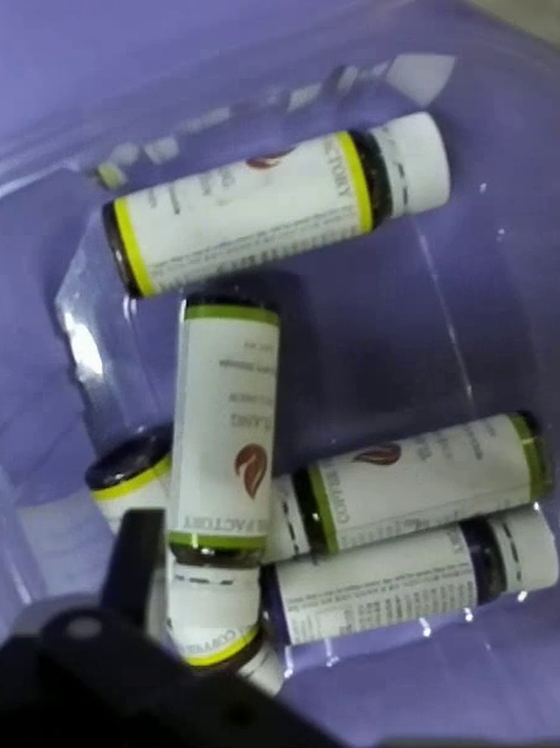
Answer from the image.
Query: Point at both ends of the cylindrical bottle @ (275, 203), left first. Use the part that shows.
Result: (112, 255) and (444, 148)
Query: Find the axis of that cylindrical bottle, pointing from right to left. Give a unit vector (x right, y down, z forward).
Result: (-0.95, 0.30, -0.05)
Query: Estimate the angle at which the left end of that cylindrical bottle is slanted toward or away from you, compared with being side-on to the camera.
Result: toward by 6 degrees
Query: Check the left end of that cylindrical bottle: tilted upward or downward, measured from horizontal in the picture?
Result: down
